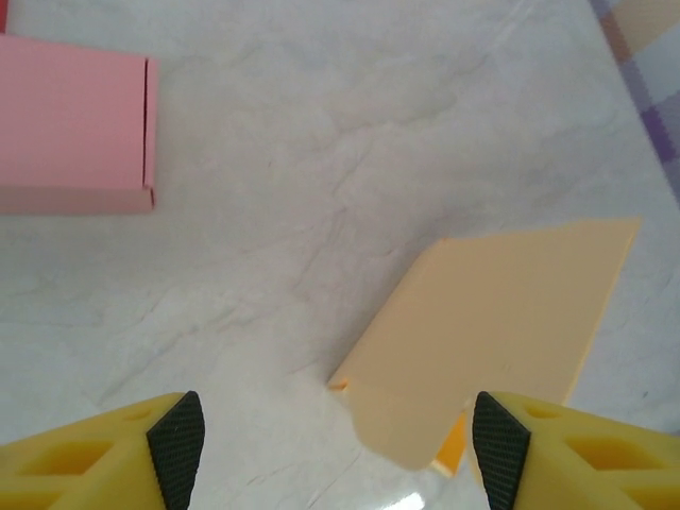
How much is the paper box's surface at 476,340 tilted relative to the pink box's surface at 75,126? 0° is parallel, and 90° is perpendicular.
77 deg
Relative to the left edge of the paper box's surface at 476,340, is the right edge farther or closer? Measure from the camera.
closer
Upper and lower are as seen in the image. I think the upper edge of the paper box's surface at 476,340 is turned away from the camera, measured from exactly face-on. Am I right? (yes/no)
yes
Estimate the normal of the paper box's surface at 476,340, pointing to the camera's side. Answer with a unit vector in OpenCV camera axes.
[-0.64, -0.70, -0.31]
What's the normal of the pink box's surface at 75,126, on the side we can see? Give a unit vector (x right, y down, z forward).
[0.37, -0.25, -0.90]
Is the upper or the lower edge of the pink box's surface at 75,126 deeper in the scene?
upper
